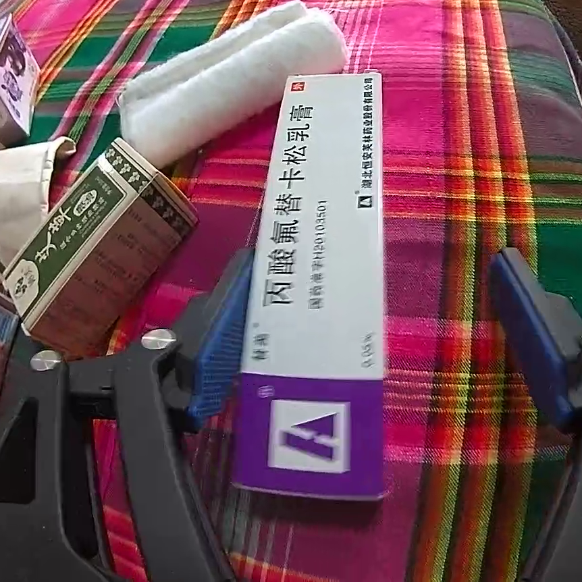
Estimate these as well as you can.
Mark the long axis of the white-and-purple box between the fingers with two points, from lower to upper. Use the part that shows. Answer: (x=310, y=498) and (x=330, y=68)
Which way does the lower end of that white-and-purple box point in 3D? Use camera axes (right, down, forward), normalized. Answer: [-0.08, 0.93, -0.36]
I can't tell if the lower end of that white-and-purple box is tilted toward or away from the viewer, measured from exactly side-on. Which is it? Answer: Toward.
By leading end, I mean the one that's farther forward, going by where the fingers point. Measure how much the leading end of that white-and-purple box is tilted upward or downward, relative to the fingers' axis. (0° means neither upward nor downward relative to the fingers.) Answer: Up by 34°.
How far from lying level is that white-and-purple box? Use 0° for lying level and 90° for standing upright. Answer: 3°.
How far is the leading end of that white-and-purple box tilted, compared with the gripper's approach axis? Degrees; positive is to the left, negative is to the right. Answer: 1
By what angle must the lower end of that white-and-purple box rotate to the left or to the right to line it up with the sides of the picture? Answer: Turn it right by 3°.
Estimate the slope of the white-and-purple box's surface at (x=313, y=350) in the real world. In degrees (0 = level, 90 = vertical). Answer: 4°.
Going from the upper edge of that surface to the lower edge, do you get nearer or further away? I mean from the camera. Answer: Nearer.
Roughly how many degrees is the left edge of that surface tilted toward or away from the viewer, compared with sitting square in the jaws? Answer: Away by 4°.
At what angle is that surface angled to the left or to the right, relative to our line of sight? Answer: Left by 11°.
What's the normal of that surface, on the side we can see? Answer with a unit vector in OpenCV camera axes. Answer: [-0.23, -0.39, -0.89]
